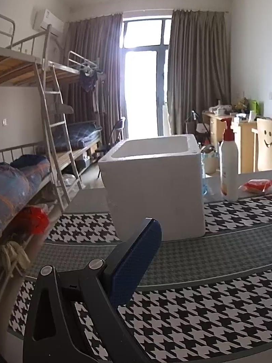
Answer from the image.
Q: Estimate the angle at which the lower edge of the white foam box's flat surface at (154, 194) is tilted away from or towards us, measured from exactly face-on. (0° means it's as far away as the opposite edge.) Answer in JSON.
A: {"direction": "away", "degrees": 27}
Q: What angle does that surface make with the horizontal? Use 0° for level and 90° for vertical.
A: 89 degrees
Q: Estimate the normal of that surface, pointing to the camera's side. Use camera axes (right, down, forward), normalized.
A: x=-0.17, y=0.40, z=-0.90
